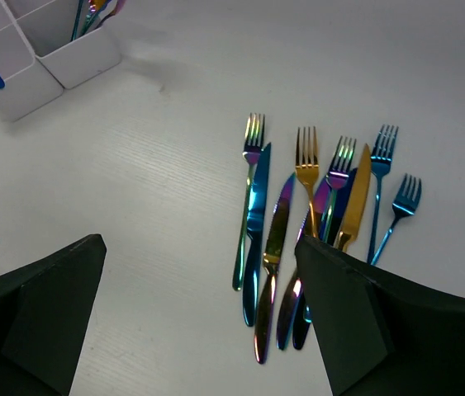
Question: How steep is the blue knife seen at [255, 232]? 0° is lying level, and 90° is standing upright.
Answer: 0 deg

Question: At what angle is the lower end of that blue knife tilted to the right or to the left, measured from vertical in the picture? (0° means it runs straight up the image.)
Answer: left by 5 deg

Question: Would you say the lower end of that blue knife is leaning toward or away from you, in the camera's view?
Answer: toward

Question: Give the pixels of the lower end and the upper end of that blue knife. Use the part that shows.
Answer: [247, 326] and [263, 143]

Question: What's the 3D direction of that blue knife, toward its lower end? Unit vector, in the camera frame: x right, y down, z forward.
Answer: x=-0.10, y=0.97, z=-0.24

